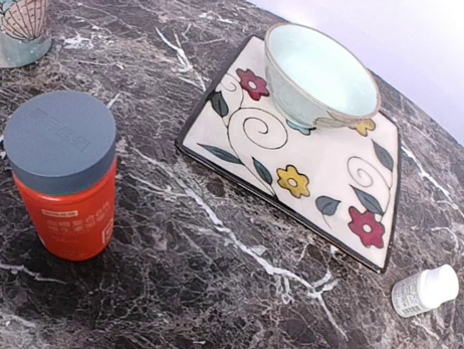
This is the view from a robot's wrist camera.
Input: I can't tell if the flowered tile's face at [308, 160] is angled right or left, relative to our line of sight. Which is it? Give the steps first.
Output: Normal (right, down, forward): [0.34, -0.54, -0.77]
Result: Right
